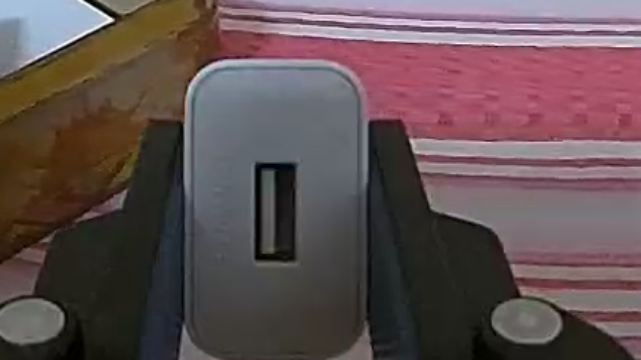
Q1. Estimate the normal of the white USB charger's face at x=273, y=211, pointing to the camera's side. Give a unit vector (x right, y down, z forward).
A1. x=0.01, y=0.07, z=-1.00

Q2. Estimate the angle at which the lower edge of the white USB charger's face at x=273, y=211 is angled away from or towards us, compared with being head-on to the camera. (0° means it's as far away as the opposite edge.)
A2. 6° away.

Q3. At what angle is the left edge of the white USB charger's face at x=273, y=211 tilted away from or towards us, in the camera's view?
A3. 2° away.

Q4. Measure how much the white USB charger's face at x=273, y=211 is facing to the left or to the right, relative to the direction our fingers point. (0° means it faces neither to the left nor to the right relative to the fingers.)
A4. 3° left.

